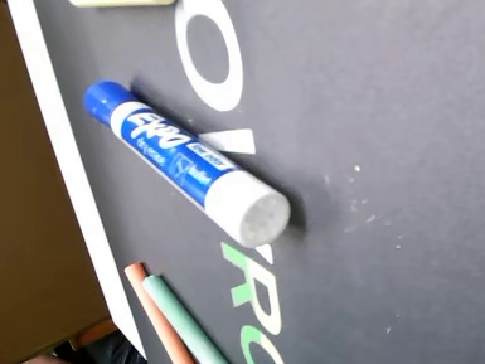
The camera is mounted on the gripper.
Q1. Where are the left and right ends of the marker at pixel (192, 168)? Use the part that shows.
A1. (89, 87) and (279, 235)

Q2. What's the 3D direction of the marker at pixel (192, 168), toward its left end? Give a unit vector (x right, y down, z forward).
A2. (-0.53, -0.41, 0.74)

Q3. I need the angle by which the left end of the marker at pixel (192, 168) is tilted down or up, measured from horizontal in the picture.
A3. up by 38°

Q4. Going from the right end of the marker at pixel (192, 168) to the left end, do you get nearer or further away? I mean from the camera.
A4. further away

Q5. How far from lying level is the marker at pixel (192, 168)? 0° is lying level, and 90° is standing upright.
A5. 1°

